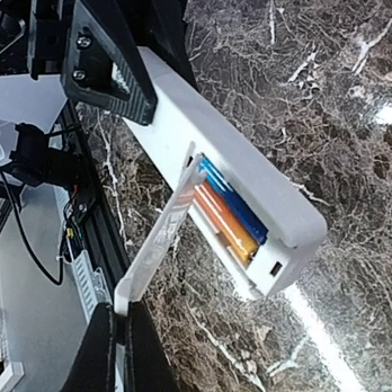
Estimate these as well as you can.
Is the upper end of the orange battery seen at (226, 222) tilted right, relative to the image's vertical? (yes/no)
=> no
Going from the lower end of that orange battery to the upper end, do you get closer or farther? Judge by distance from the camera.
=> farther
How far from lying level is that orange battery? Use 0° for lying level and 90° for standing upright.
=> 6°
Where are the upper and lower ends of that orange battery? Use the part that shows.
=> (197, 186) and (254, 258)
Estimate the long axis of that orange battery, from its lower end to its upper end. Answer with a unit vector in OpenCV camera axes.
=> x=-0.51, y=-0.66, z=0.55
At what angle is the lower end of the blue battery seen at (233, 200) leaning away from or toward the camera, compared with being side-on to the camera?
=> 30° toward the camera
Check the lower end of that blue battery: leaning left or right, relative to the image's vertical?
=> right
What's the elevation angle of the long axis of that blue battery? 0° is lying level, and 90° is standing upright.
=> 6°
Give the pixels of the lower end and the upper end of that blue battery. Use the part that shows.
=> (265, 241) and (200, 160)
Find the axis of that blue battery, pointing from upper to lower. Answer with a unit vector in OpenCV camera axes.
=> x=0.50, y=0.67, z=-0.55
